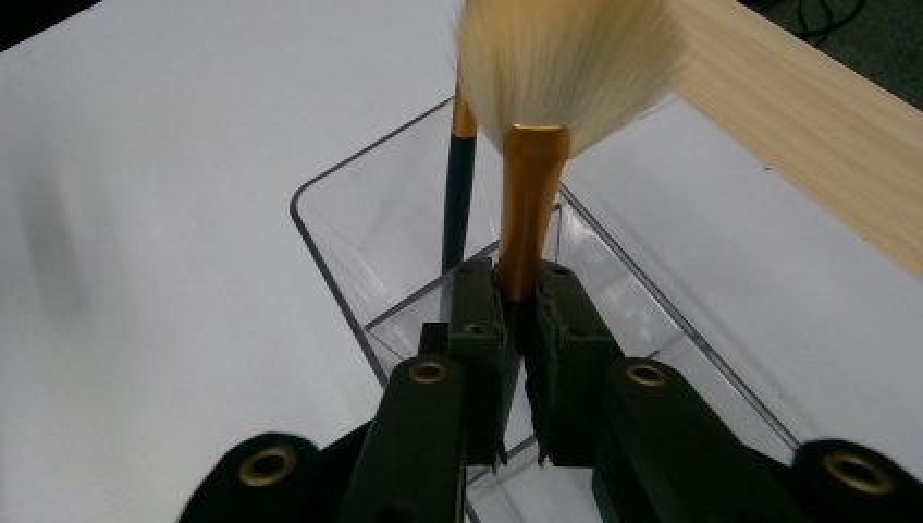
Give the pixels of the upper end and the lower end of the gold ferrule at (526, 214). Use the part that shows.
(536, 124) and (515, 300)
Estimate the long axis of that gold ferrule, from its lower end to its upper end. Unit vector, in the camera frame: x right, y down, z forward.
(0.02, -0.80, -0.59)
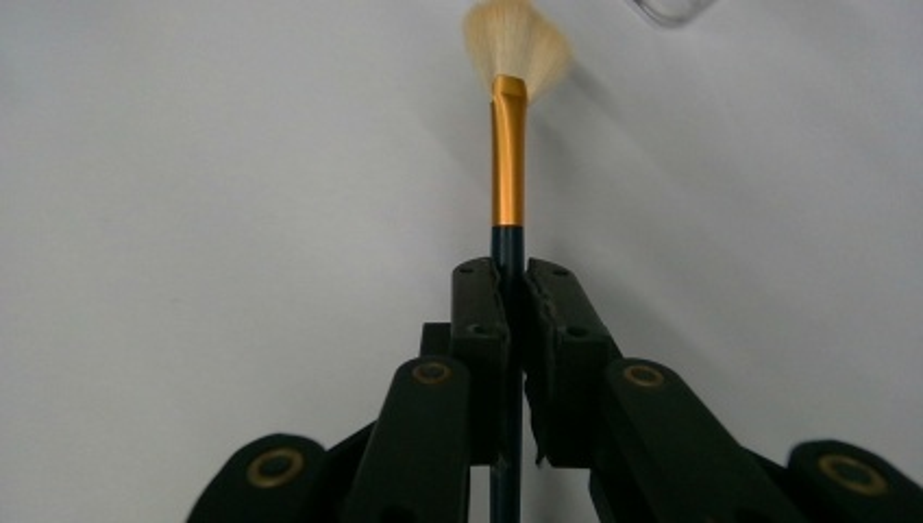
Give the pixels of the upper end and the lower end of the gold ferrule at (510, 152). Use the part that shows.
(508, 74) and (512, 225)
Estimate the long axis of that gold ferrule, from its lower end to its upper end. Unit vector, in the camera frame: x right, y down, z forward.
(-0.02, -1.00, 0.02)
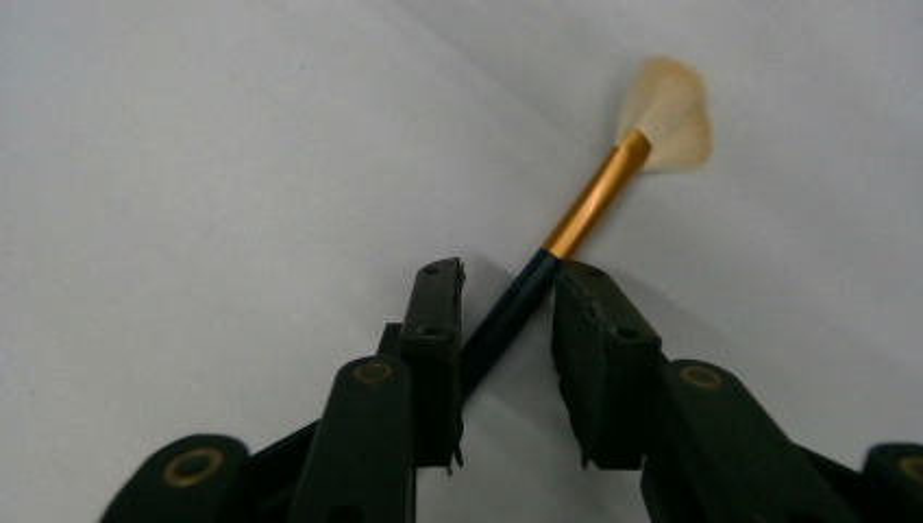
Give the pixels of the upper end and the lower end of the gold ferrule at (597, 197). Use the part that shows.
(645, 135) and (552, 254)
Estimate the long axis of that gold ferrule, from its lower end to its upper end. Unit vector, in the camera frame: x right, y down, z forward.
(0.63, -0.76, 0.18)
